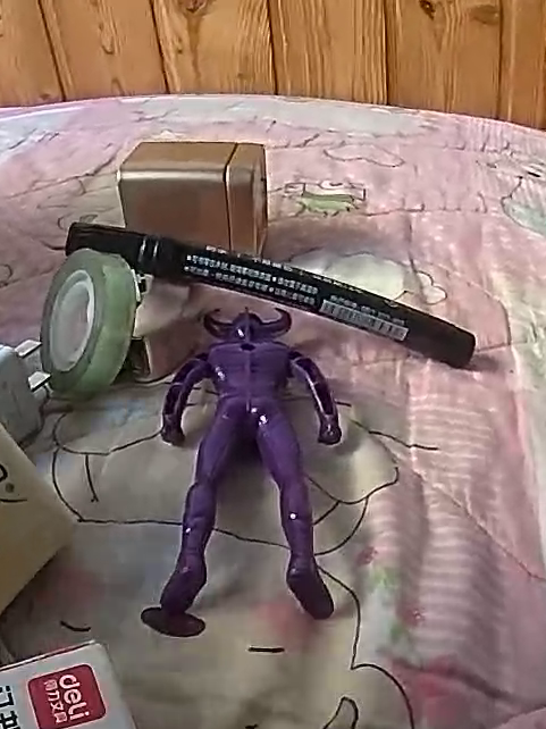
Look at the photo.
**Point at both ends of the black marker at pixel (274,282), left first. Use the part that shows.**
(66,239) and (473,354)

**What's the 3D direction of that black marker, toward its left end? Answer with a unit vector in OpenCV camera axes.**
x=-0.96, y=-0.26, z=-0.12

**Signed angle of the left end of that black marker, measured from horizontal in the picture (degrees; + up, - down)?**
16

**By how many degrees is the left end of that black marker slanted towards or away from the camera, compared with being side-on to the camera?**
towards the camera by 6 degrees

